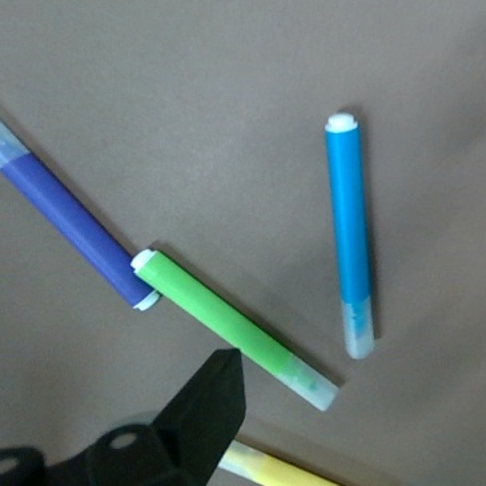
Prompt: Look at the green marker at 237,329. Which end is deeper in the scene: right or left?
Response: right

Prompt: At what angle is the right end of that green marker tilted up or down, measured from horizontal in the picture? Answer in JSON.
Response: {"direction": "down", "degrees": 36}

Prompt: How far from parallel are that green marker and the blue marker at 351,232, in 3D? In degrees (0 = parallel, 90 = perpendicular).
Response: 43 degrees

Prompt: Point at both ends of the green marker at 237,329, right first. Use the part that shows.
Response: 333,400 and 137,255

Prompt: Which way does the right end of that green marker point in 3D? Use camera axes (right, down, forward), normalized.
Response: x=0.76, y=0.64, z=0.10

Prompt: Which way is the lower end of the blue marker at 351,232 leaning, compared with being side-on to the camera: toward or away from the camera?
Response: away

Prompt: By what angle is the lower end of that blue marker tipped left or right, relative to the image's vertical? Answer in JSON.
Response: {"direction": "right", "degrees": 5}

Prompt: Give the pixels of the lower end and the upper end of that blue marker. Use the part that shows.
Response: 362,358 and 342,112

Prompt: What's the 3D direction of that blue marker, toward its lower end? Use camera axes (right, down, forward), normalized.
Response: x=0.16, y=0.88, z=0.45

